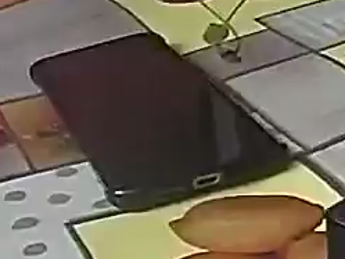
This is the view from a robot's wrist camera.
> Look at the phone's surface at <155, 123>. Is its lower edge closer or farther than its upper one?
Closer.
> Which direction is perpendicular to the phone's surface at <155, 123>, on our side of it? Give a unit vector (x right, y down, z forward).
(-0.13, -0.88, -0.45)
